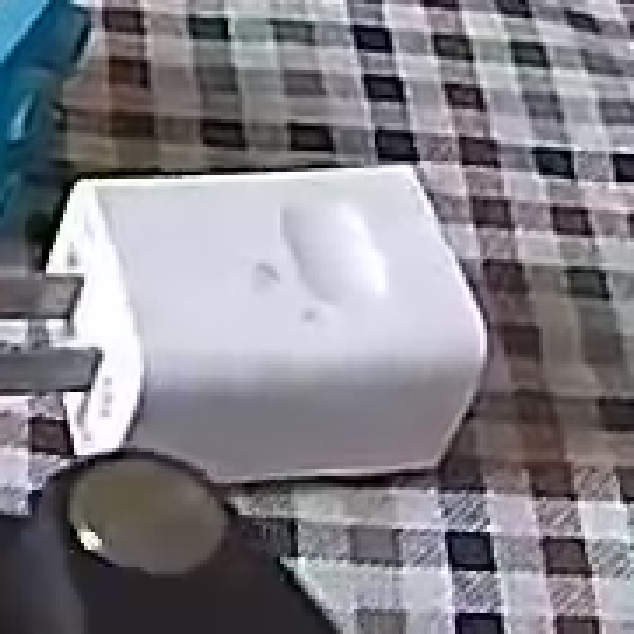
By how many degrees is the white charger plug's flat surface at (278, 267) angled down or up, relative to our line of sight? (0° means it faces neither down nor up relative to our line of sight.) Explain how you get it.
Normal (right, down, forward): x=0.29, y=-0.72, z=-0.63
Result: Up by 50°.
